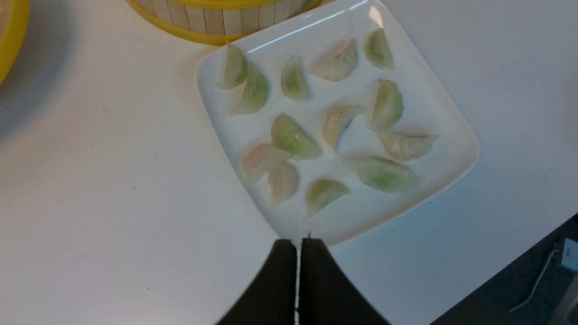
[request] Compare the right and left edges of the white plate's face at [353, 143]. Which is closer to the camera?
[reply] left
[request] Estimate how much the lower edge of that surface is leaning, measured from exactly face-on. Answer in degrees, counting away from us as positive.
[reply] -22
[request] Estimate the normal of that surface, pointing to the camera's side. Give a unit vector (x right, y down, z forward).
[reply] x=0.09, y=-0.31, z=-0.95
